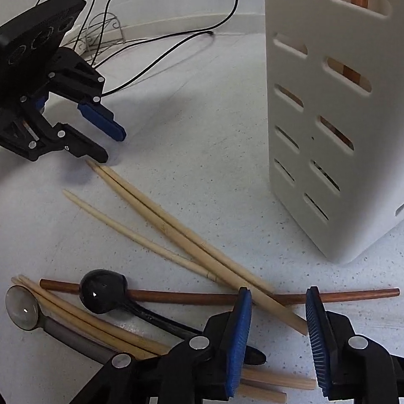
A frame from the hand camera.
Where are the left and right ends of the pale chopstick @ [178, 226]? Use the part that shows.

[90, 155] and [272, 292]

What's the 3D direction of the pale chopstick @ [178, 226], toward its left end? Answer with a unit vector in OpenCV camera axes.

[-0.71, -0.45, 0.54]

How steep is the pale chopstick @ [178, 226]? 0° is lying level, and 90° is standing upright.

0 degrees

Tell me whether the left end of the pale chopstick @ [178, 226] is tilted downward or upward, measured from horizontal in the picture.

up

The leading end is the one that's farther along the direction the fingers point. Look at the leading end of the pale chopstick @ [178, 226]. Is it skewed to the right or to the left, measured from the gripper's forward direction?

left

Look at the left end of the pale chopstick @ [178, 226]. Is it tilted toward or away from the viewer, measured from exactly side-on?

away

